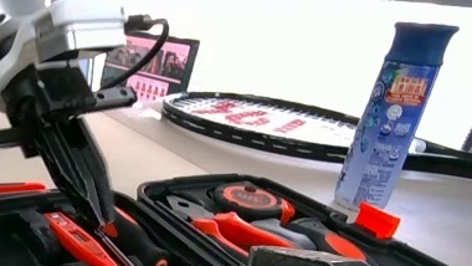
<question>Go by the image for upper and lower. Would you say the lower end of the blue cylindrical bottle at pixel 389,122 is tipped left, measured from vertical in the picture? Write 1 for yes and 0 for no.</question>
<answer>1</answer>
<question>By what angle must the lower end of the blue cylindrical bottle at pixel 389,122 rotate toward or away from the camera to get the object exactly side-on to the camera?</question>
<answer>Turn it toward the camera by 10 degrees.</answer>
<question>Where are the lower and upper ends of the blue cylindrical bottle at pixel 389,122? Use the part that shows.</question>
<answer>356,209 and 428,23</answer>
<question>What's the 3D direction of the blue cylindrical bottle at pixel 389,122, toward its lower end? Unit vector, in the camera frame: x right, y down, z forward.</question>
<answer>x=-0.19, y=0.95, z=0.23</answer>
